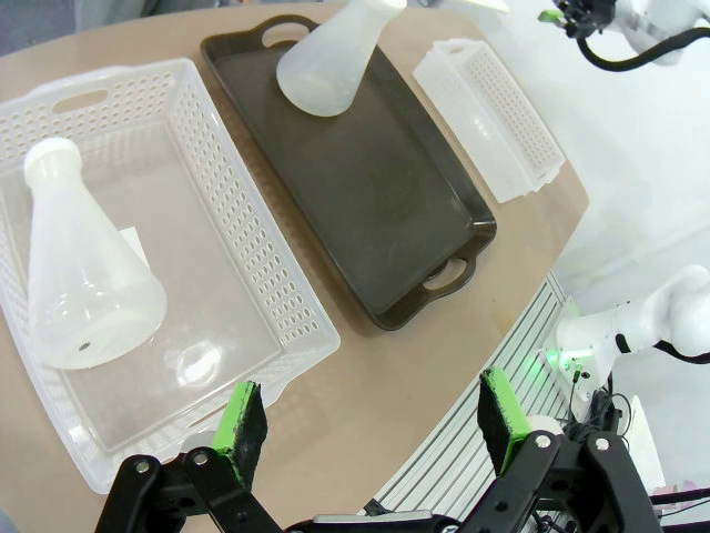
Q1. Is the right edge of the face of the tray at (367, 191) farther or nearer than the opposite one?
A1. Farther

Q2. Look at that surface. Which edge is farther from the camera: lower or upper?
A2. Upper

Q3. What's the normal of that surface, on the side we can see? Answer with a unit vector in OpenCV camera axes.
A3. (0.53, -0.30, -0.80)

